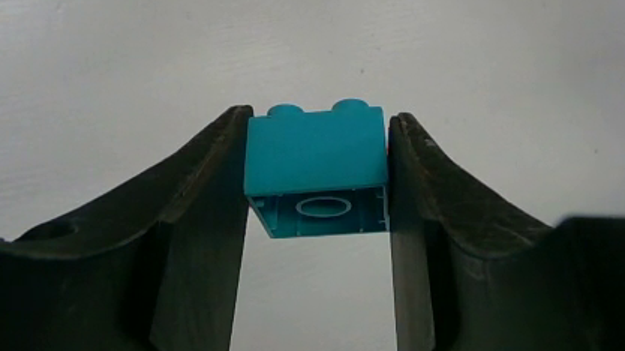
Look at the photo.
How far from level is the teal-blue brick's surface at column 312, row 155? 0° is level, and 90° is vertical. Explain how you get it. Normal (right, down, forward): (-0.10, -0.33, -0.94)
Up: (0.43, 0.07, -0.90)
Result: 39 degrees
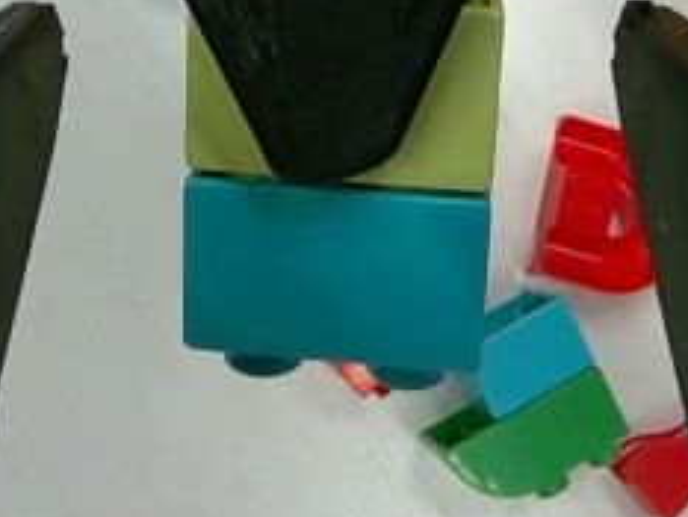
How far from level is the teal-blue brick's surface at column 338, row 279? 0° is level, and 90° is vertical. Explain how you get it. Normal (right, down, forward): (-0.13, 0.40, -0.91)
Up: (0.13, 0.02, -0.99)
Result: 27 degrees
